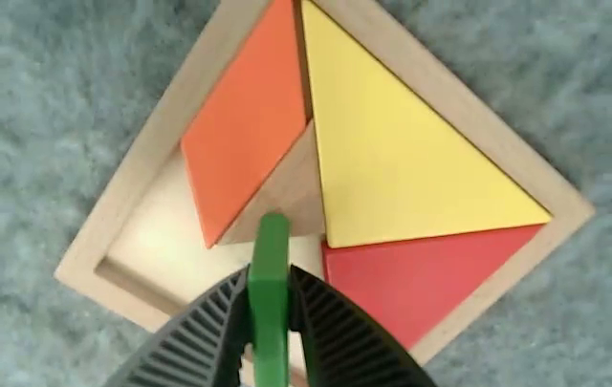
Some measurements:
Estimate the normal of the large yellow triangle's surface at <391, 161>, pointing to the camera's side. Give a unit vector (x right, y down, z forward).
[0.02, 0.38, -0.92]
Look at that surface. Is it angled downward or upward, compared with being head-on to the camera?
down
